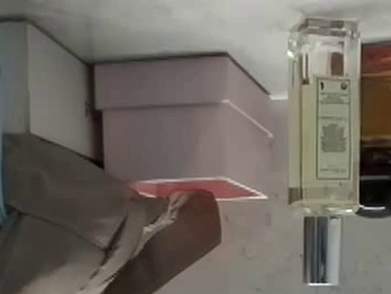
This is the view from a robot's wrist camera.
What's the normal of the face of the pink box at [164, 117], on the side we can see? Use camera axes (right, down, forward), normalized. (-0.22, -0.07, -0.97)
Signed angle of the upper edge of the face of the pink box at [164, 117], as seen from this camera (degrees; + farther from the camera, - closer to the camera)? 6
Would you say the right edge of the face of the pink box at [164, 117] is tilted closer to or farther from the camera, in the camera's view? Closer to the camera
